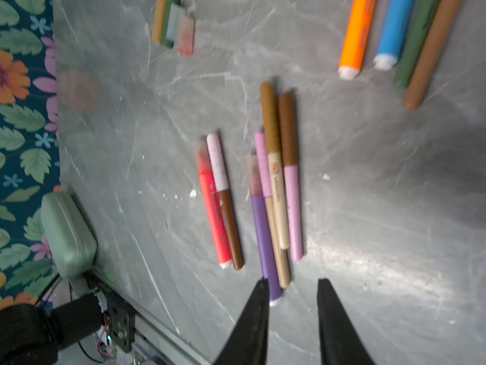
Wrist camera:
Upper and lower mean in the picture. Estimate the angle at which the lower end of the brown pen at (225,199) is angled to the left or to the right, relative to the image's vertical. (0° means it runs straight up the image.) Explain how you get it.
Ends: lower (239,269); upper (211,133)
Result: To the right by 12 degrees

